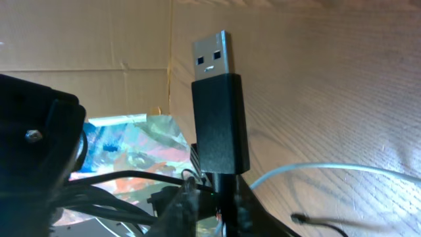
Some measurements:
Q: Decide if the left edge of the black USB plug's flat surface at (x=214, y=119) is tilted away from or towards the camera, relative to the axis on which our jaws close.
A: Away from the camera.
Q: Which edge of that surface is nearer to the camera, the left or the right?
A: The right edge.
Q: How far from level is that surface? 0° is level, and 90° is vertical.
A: 30°.
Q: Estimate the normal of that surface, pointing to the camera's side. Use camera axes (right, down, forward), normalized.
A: x=-0.59, y=0.11, z=-0.80
